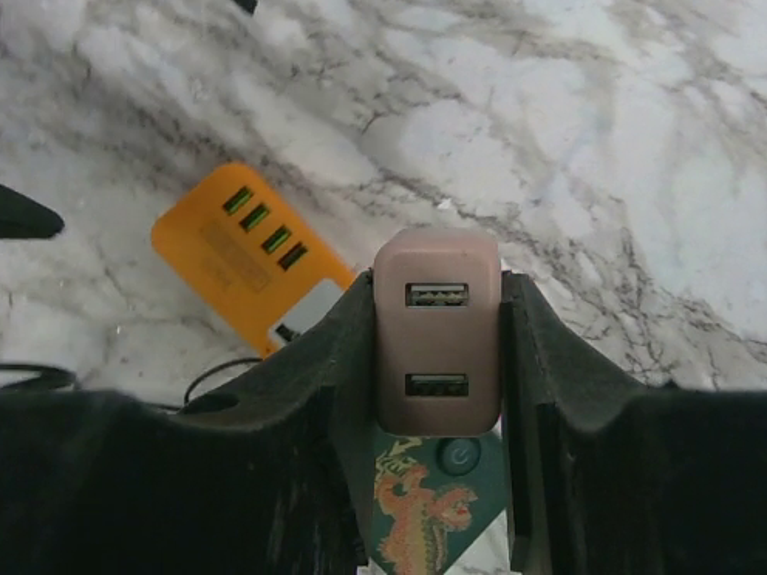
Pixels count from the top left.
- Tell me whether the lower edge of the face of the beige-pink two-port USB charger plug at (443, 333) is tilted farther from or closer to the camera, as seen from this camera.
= Farther
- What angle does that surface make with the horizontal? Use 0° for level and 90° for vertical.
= 10 degrees
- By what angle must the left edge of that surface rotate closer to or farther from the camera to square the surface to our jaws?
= Turn it farther from the camera by 4 degrees
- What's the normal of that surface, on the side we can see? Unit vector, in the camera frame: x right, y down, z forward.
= [-0.09, 0.18, -0.98]
